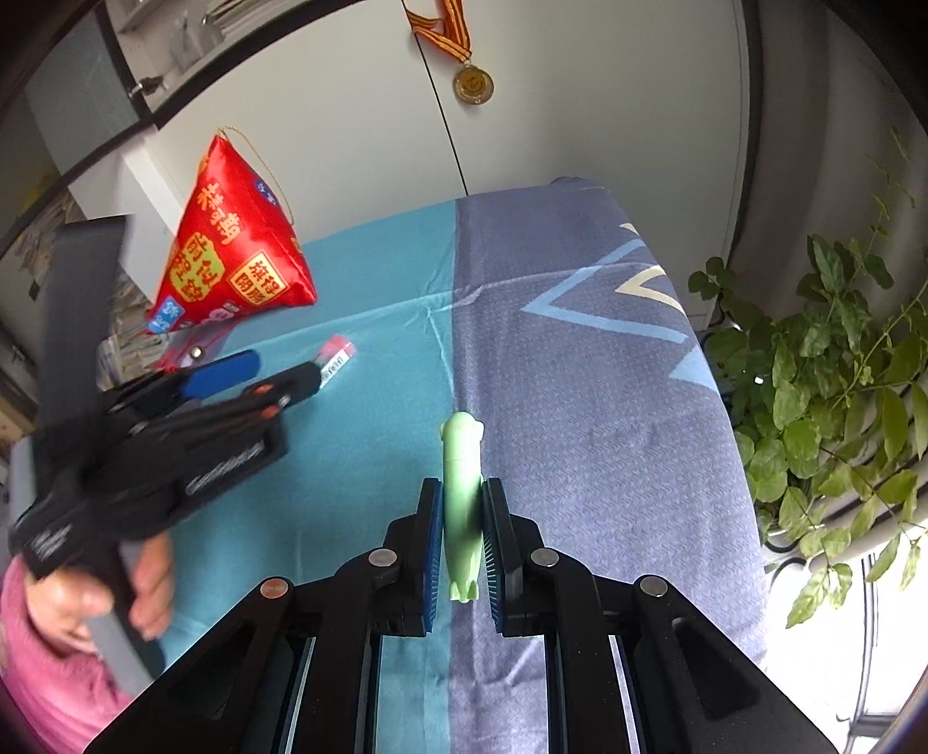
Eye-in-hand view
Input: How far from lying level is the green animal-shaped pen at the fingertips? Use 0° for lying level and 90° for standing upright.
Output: 11°
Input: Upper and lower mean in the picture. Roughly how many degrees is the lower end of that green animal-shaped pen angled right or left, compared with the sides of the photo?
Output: right by 2°
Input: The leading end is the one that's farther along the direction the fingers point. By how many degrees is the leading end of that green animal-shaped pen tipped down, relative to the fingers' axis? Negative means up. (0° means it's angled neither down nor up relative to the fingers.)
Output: -53
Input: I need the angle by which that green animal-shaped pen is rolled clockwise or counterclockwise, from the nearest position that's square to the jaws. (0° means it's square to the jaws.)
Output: counterclockwise by 2°
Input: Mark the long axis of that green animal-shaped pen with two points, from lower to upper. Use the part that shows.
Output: <465, 602> and <460, 412>
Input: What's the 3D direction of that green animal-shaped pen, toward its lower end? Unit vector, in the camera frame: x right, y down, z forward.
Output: x=0.03, y=0.90, z=-0.43
